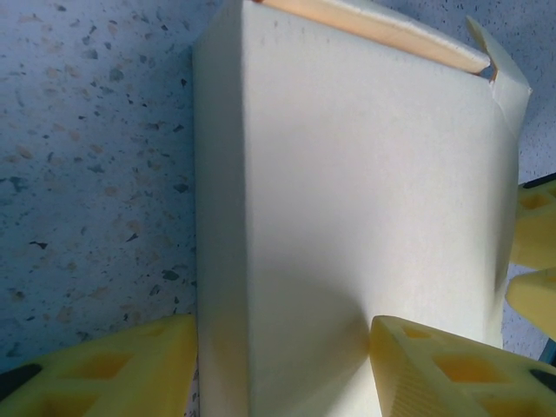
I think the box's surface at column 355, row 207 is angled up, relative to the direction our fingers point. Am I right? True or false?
True.
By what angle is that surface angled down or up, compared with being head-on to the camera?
Down by 4 degrees.
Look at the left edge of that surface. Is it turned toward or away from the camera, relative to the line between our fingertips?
Toward.
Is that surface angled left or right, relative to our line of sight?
Right.
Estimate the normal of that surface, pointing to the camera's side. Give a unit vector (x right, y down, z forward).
x=0.56, y=0.05, z=-0.82
